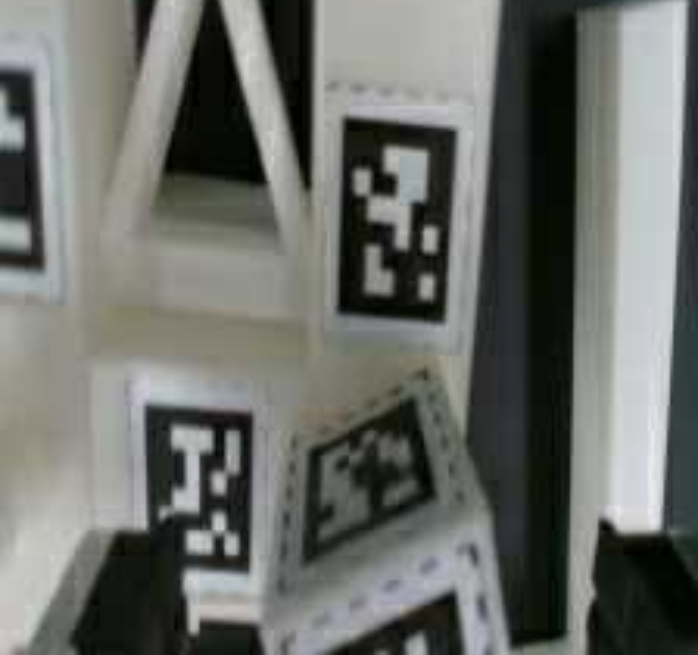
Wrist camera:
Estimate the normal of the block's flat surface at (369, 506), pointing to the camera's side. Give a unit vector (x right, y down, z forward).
(-0.30, -0.90, -0.32)

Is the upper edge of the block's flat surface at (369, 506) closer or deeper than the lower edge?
deeper

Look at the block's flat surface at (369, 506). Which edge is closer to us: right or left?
right

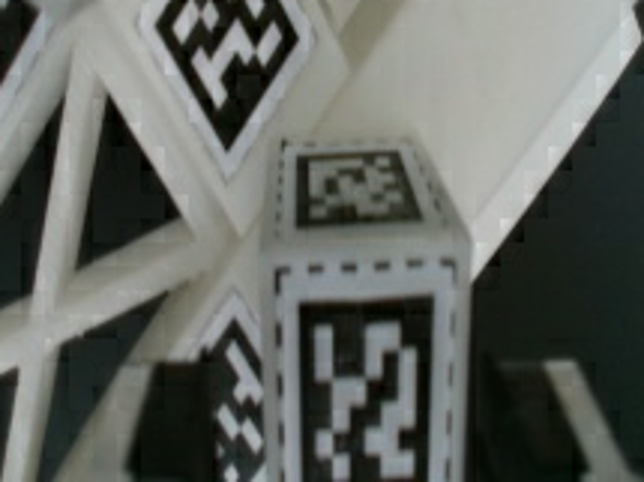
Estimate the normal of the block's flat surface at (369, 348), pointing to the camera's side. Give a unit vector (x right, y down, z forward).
(0.07, 0.38, -0.92)

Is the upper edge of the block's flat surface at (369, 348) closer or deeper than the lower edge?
closer

